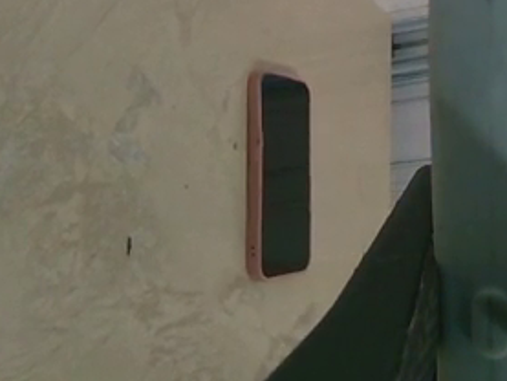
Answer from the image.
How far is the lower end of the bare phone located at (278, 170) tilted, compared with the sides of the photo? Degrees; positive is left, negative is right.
0
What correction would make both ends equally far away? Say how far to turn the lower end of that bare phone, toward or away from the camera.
Turn it 3° away from the camera
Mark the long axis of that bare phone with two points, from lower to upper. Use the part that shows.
(280, 277) and (278, 71)
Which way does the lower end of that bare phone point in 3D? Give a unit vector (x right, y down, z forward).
[0.04, 1.00, -0.03]
